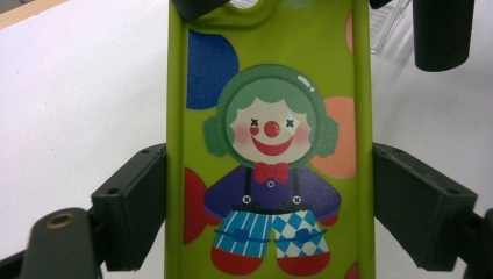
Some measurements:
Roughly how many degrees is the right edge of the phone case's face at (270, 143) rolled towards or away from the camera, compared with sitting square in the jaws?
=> 0°.
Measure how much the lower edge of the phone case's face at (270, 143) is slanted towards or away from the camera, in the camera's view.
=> Towards by 4°.
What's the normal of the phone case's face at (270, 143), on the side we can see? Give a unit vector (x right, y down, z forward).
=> (0.01, -0.09, -1.00)
